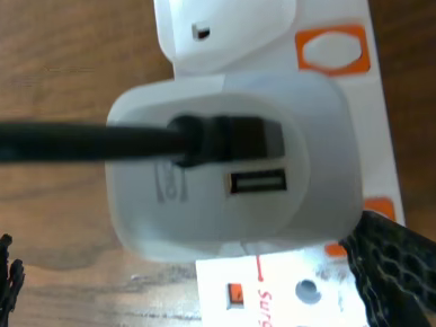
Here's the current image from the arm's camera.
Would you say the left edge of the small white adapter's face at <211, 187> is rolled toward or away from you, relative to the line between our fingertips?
Away

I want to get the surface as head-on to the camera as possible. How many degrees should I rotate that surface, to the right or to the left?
Turn it right by 17°

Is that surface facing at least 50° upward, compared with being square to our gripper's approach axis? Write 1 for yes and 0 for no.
0

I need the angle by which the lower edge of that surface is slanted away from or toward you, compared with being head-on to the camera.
Away by 8°

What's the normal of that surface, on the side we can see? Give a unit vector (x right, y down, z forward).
[-0.28, 0.07, -0.96]

